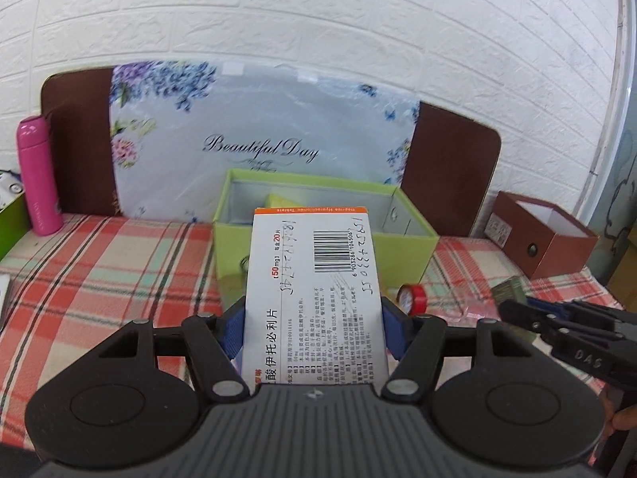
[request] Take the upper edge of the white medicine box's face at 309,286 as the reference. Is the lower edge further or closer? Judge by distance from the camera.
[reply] Closer
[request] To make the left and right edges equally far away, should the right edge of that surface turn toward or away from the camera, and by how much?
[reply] 0°
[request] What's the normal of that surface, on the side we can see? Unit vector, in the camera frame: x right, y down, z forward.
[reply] (0.02, -0.56, -0.82)
